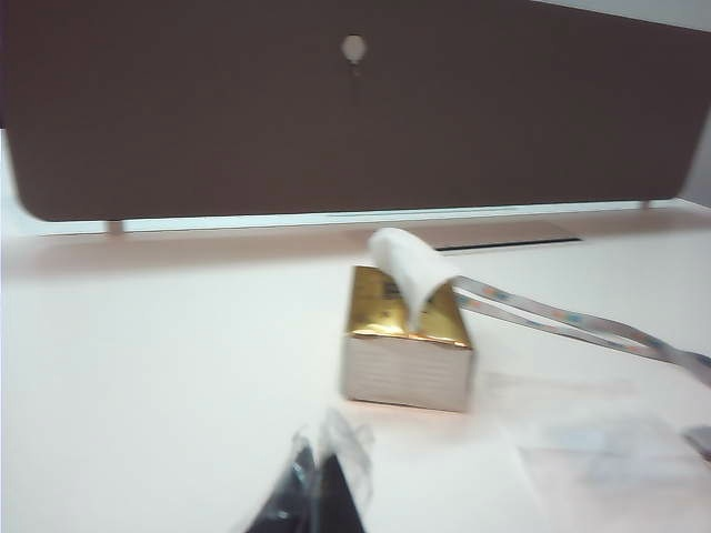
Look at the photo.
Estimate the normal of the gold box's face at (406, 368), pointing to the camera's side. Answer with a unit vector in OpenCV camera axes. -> (-0.04, 0.36, -0.93)
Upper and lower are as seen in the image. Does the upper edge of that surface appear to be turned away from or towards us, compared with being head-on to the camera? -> towards us
